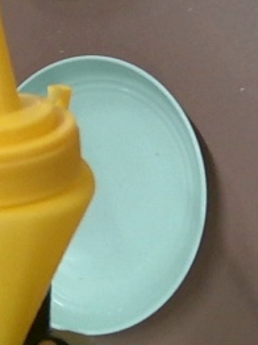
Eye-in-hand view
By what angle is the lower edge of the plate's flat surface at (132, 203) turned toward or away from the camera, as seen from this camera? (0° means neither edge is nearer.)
1 deg toward the camera
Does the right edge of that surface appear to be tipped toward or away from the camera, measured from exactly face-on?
toward the camera
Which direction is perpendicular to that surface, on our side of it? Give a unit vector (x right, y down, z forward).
x=-0.50, y=-0.07, z=-0.86
